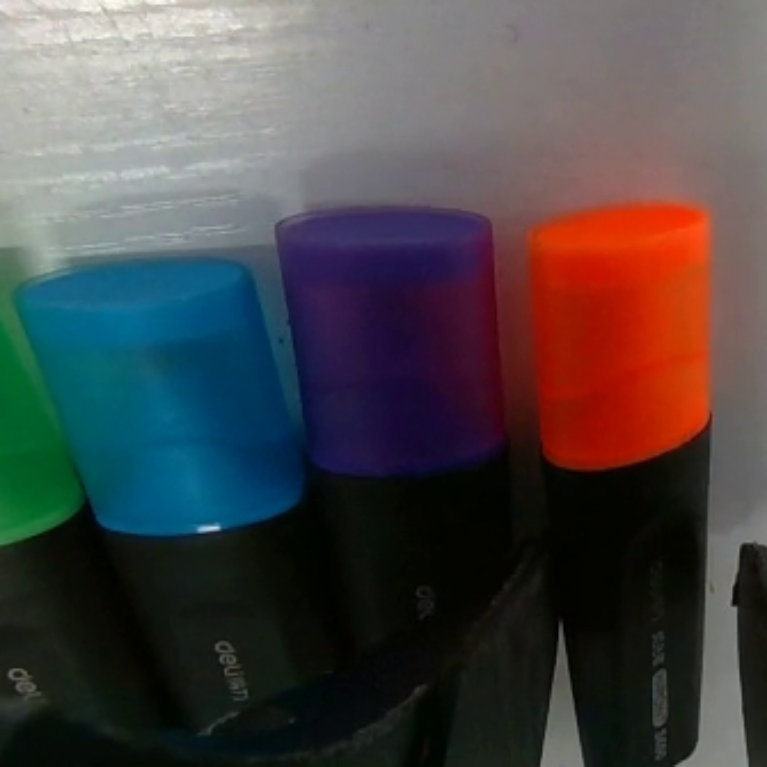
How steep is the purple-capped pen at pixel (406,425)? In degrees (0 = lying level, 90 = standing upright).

2°.

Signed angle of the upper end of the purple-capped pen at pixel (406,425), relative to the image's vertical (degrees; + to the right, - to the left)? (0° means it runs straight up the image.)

-7

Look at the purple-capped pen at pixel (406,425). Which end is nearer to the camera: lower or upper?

Upper.

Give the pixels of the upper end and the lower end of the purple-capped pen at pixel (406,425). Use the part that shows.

(381,207) and (431,637)

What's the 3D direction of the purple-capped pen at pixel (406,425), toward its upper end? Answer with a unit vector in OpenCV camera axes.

x=-0.10, y=-0.92, z=-0.38

